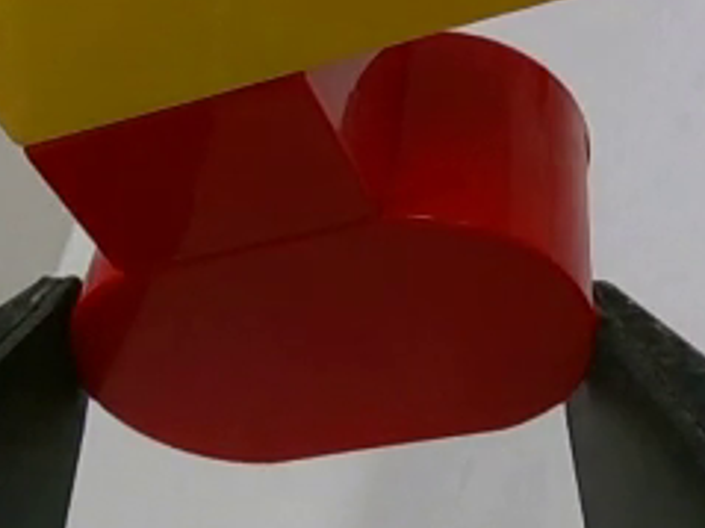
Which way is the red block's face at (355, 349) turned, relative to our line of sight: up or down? Down
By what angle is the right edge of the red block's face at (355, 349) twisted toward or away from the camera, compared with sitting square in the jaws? Toward by 4°
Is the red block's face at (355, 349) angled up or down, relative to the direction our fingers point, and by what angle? Up by 12°
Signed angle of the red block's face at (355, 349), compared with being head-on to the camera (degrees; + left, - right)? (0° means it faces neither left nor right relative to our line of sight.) 6
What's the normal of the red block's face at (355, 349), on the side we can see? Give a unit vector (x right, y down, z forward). [-0.07, 0.68, -0.73]
